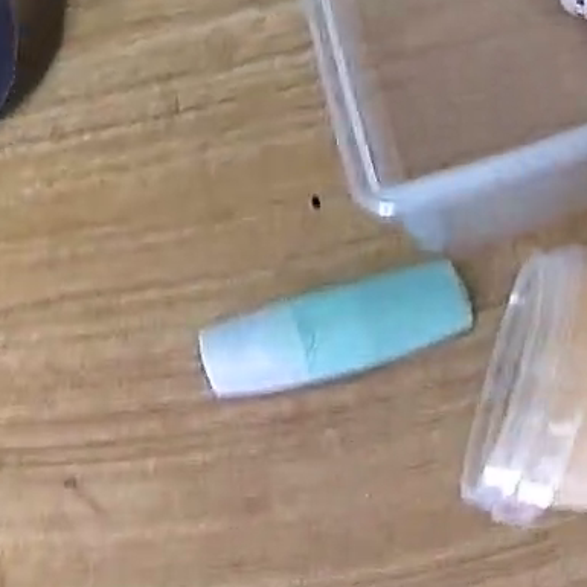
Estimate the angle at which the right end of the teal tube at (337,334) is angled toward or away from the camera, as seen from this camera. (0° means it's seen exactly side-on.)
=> toward by 4 degrees
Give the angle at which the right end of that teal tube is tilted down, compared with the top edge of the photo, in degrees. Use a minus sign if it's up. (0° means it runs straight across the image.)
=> -17
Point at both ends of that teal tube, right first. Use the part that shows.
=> (469,289) and (203,371)
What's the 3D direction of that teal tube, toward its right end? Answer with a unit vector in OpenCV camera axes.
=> [0.94, -0.31, -0.10]
